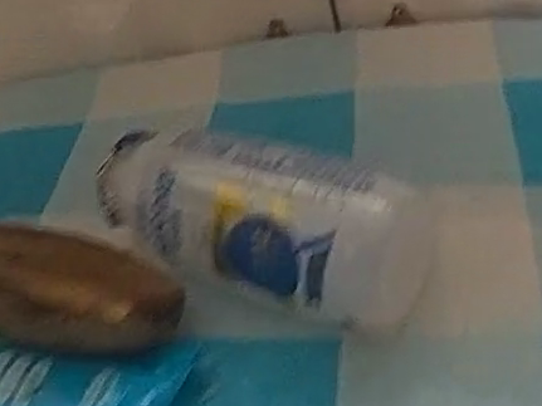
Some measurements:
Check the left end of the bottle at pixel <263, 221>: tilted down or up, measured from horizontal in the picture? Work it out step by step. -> Ends: left <101, 167>; right <424, 278>
Result: up
